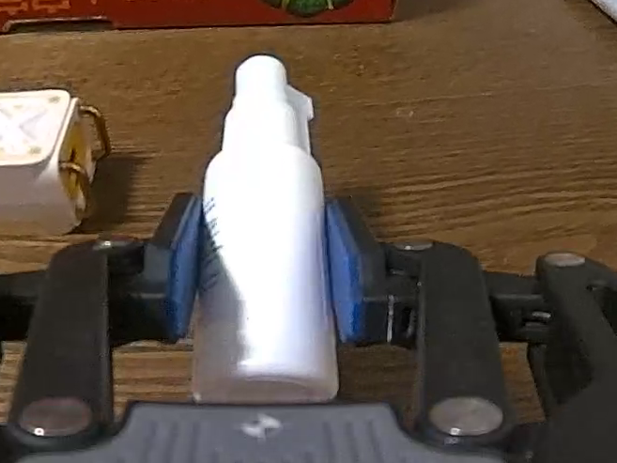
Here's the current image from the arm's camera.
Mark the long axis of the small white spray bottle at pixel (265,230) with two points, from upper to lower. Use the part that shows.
(267,55) and (263,403)
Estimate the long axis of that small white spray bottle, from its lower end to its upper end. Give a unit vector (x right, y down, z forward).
x=-0.04, y=-0.72, z=0.69
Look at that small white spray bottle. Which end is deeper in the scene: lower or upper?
upper
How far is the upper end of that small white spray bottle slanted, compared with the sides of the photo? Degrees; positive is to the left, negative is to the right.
-1
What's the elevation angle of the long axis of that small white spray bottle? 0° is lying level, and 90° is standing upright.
1°
